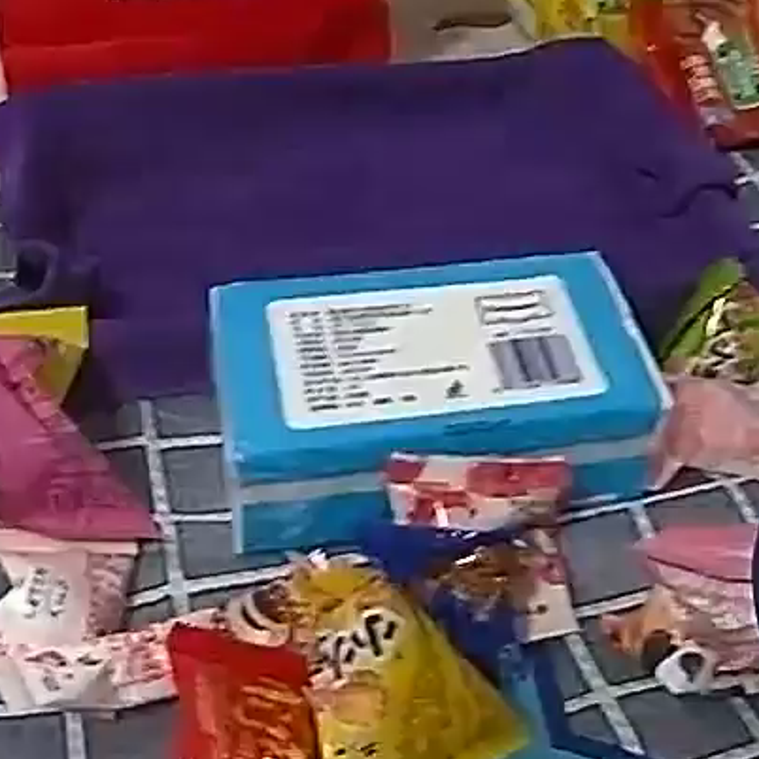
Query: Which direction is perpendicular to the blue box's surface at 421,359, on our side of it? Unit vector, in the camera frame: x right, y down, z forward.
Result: [0.06, -0.68, -0.73]
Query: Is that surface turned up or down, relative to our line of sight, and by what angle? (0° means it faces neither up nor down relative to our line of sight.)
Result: up by 44°
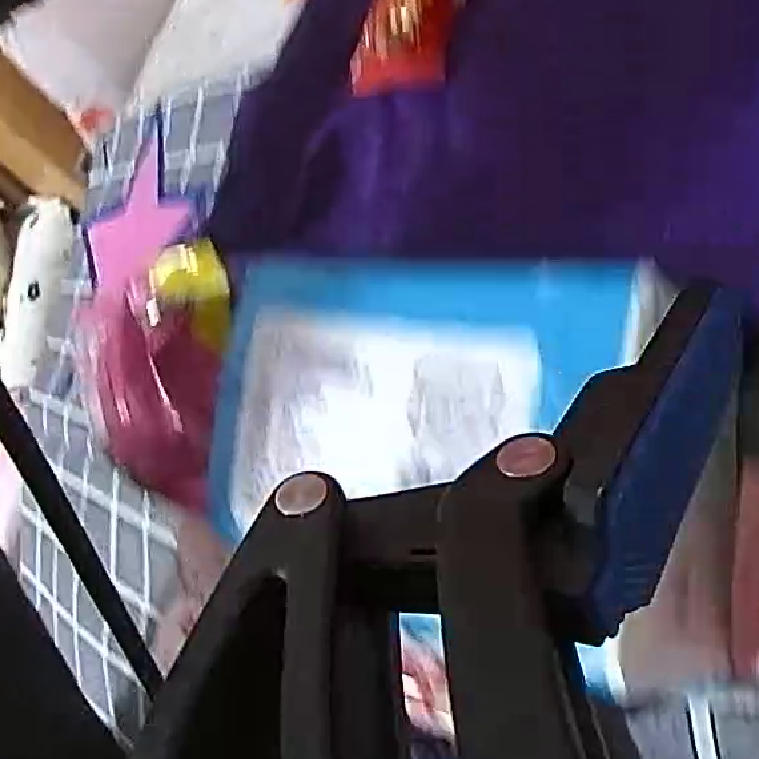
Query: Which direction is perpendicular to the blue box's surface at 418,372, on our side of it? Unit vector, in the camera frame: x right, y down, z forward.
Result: [-0.72, -0.25, -0.65]
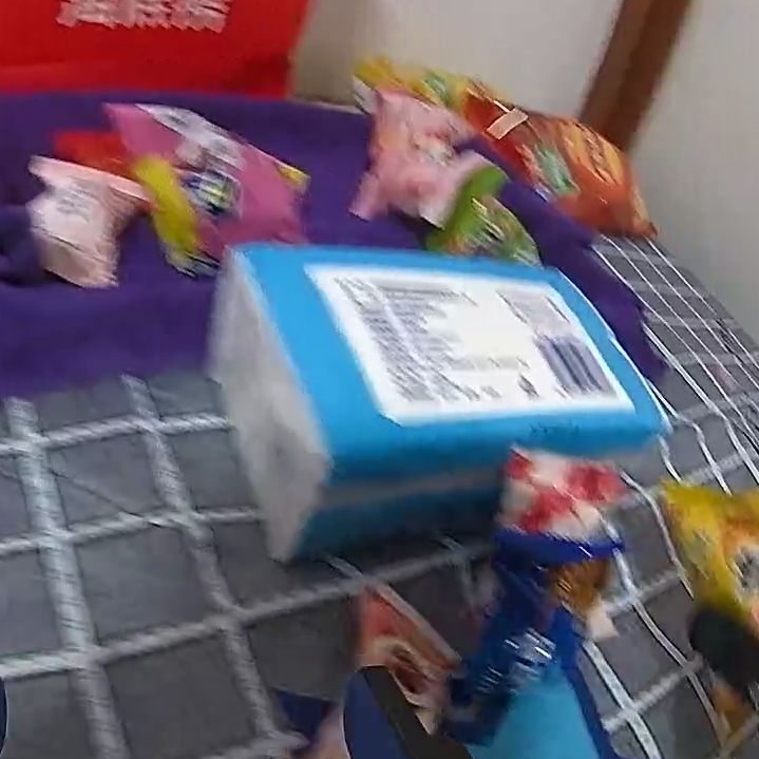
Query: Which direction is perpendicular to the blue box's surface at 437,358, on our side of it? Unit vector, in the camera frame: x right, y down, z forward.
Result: [0.37, -0.65, -0.66]
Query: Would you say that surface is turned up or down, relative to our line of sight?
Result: up
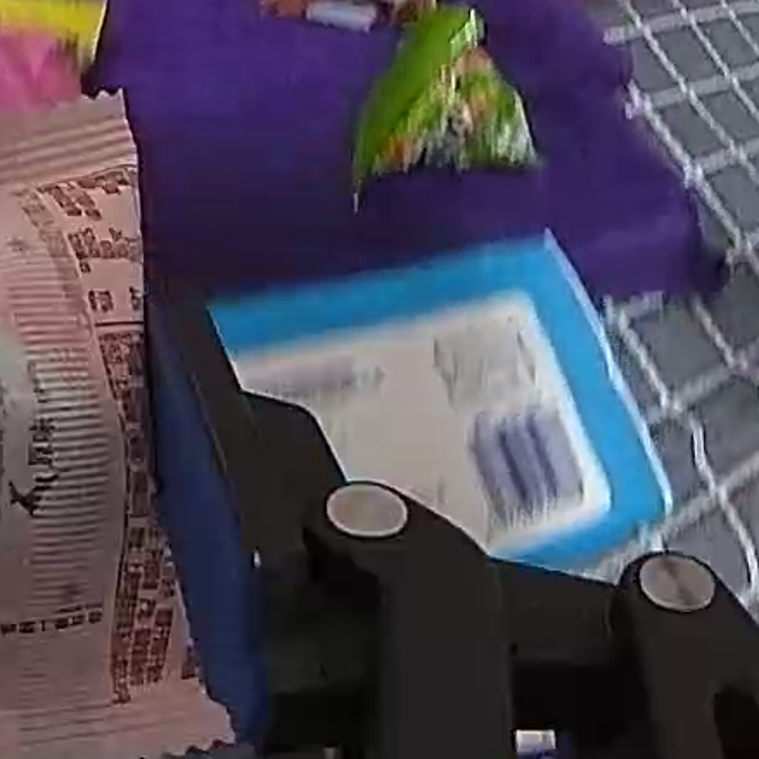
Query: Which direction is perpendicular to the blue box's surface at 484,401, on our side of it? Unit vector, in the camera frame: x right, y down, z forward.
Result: [0.45, -0.41, -0.80]
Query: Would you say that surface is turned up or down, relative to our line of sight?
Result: up
